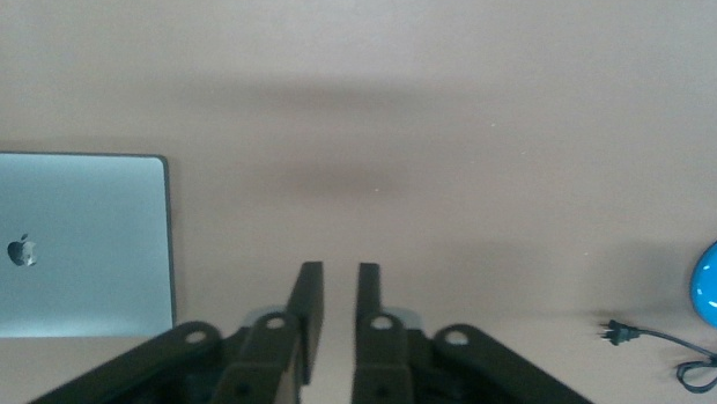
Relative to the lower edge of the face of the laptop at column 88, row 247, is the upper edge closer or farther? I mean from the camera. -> closer
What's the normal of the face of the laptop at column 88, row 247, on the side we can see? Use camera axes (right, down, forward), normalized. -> [0.03, 0.36, -0.93]
